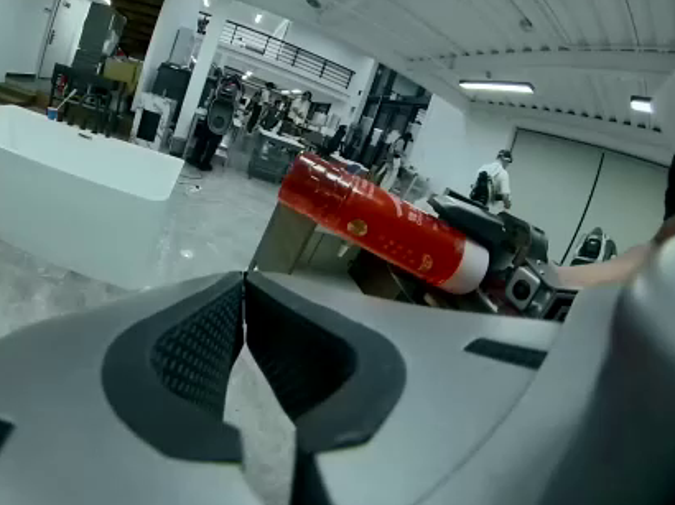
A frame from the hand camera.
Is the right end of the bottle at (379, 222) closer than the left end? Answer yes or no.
no
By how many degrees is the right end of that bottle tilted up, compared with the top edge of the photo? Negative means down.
-30
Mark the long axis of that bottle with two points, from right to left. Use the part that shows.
(481, 283) and (288, 169)
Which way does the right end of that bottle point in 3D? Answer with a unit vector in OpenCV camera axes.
[0.83, 0.49, 0.25]
